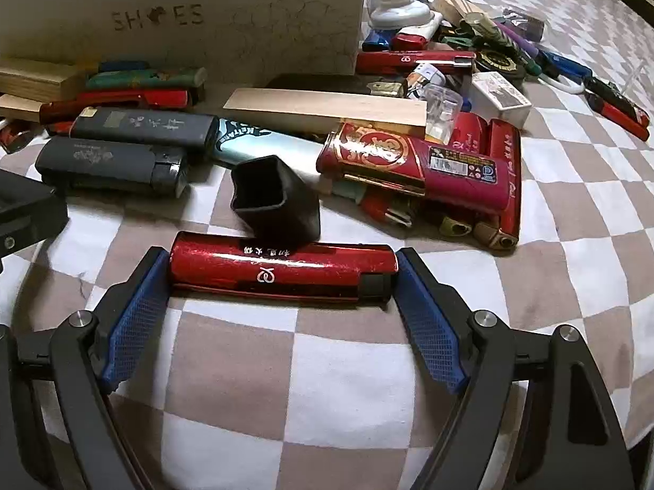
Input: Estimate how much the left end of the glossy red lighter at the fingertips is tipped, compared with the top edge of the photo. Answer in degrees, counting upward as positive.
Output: 5
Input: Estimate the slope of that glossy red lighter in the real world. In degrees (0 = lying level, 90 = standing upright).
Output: 2 degrees.
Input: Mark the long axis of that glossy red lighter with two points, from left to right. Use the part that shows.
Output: (169, 258) and (397, 277)
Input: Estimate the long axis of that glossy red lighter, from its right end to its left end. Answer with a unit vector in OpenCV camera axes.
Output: x=-1.00, y=-0.06, z=-0.07
